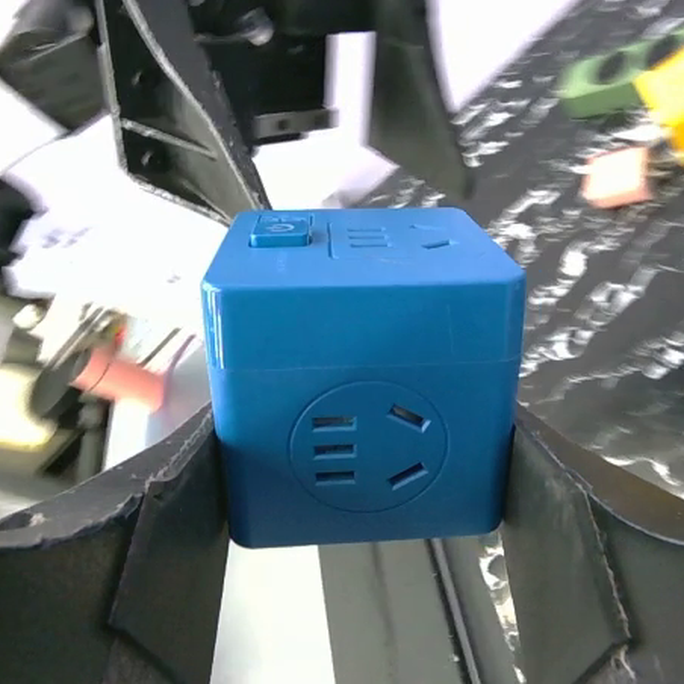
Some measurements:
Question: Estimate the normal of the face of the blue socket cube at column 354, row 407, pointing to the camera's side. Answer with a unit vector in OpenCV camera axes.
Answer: [0.03, 0.39, -0.92]

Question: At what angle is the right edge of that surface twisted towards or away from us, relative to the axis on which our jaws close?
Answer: 5° away.

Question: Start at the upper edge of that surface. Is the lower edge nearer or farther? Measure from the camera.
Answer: Farther.

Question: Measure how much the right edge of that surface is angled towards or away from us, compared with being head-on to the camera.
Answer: 3° away.

